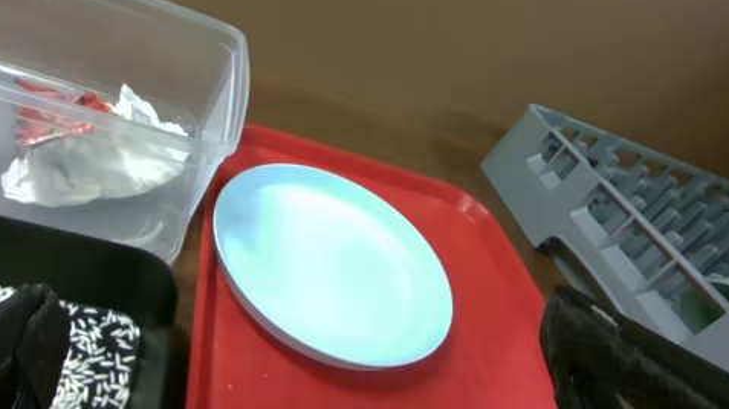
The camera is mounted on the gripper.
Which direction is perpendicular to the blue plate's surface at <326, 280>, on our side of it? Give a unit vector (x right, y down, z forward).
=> x=0.44, y=-0.73, z=-0.52
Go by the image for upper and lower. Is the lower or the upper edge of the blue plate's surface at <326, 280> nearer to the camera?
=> lower
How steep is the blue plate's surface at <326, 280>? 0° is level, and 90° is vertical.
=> 1°
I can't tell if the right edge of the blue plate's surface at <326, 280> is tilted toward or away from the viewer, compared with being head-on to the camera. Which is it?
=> away
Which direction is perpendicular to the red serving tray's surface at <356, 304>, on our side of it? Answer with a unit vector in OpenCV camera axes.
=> x=0.46, y=-0.72, z=-0.52
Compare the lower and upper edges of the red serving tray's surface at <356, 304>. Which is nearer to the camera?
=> lower
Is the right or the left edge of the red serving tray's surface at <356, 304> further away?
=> right
